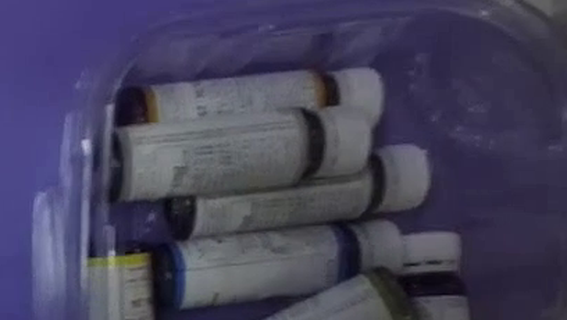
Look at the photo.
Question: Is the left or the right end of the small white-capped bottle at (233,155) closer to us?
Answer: the left end

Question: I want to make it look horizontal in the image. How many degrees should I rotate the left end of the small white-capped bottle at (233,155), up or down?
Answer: turn it 6 degrees up

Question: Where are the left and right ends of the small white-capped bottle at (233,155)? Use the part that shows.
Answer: (108,169) and (371,140)

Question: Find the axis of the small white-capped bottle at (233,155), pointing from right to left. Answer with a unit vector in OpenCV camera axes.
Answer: [-0.91, 0.05, -0.40]

